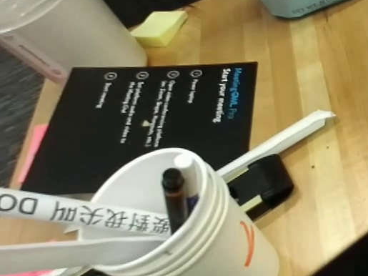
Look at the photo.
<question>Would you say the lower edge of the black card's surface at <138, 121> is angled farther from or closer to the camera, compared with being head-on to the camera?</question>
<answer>Closer to the camera</answer>
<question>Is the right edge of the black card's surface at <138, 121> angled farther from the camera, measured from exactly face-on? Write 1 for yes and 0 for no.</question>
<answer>0</answer>
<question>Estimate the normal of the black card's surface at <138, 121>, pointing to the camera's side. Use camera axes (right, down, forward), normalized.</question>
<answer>x=-0.25, y=-0.64, z=-0.73</answer>
